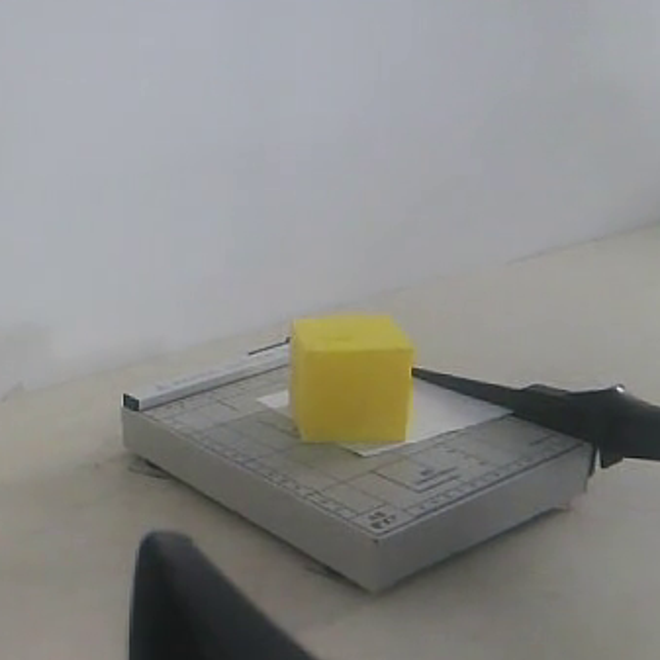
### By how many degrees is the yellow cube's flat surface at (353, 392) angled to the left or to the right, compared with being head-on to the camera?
To the right by 10°

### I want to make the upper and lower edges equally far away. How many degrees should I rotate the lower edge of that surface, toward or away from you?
Turn it toward me by 24°

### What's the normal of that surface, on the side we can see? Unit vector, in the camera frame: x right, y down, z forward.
x=0.14, y=0.34, z=-0.93

